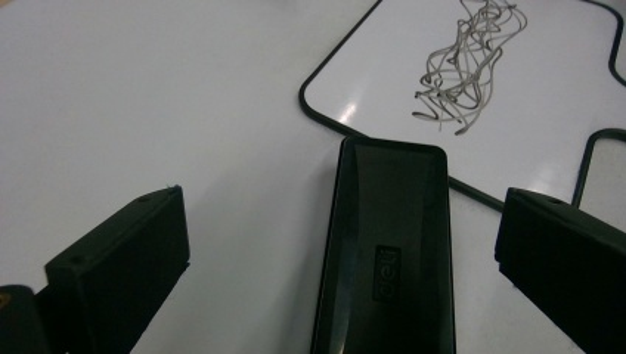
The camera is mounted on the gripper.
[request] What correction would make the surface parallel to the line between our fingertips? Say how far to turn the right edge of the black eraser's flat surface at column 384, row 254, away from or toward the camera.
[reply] Turn it away from the camera by 2°
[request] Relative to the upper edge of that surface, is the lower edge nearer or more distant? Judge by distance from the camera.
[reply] Nearer
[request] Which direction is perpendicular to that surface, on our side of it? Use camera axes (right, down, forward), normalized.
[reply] [-0.03, -0.47, -0.88]
